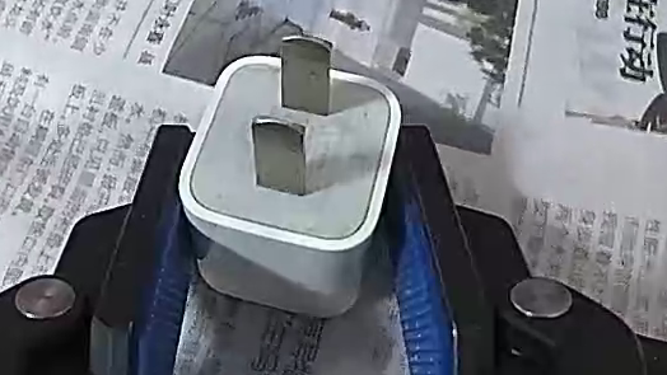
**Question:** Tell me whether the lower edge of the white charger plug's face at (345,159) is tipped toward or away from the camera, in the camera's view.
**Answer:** Toward

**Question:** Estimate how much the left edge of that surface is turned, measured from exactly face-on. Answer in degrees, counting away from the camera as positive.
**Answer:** -6

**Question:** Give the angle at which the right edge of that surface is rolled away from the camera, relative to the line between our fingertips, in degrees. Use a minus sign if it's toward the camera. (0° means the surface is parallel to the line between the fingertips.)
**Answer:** 2

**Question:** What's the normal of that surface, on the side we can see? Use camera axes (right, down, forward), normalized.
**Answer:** x=0.08, y=-0.42, z=-0.91

